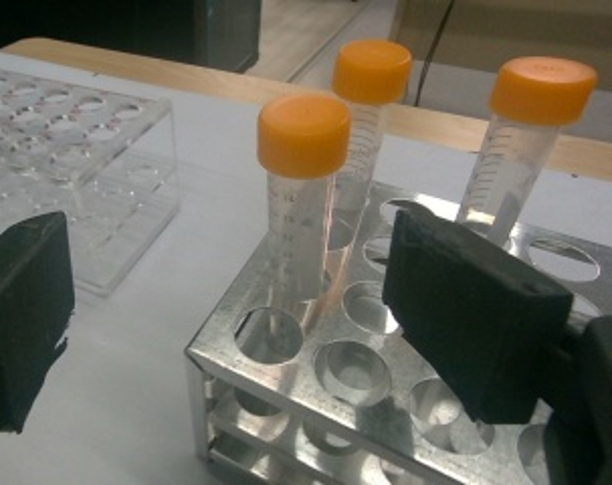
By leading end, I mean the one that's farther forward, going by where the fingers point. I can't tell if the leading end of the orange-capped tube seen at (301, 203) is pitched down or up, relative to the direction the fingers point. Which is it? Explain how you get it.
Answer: Ends: lower (297, 307); upper (304, 95)
Axis, upper to lower (right, down, forward): x=-0.03, y=0.70, z=0.71
Fingers: x=-0.23, y=-0.31, z=0.92
Result: down
